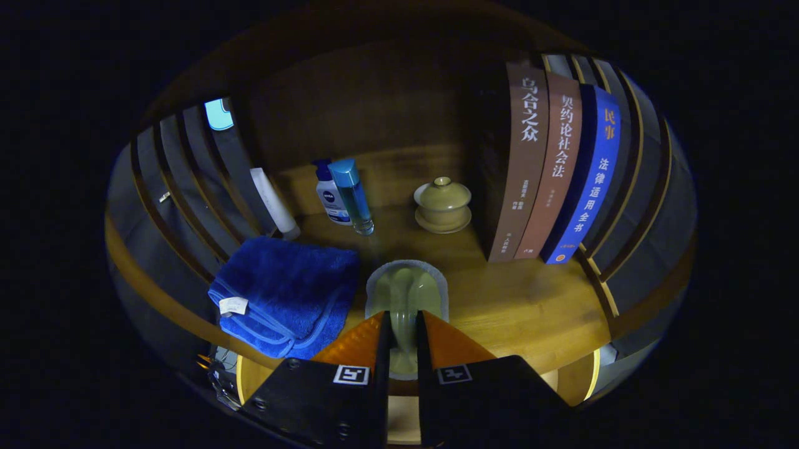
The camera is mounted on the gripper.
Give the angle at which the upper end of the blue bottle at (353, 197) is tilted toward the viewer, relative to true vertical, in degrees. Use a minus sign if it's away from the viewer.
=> 2
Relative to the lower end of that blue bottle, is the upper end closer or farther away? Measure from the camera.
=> Closer.
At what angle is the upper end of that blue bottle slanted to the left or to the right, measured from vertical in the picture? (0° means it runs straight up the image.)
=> To the left by 19°.
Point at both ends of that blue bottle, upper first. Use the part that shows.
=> (340, 160) and (367, 235)
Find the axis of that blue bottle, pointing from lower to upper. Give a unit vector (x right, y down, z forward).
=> (-0.12, -0.72, -0.68)
